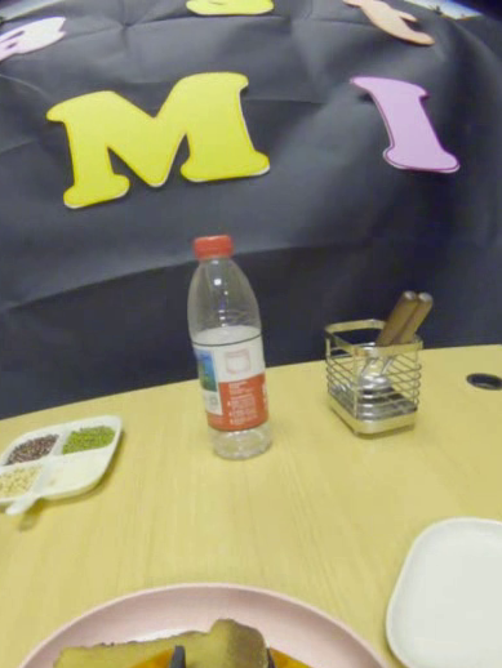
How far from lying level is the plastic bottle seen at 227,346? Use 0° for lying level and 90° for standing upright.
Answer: 84°
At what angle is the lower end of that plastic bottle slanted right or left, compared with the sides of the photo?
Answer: 7° right
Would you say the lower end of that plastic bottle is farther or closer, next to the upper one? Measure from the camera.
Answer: Farther
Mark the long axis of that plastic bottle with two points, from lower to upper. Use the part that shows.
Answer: 242,458 and 213,235
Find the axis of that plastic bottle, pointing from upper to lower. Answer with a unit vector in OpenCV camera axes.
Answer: x=0.09, y=0.99, z=0.12
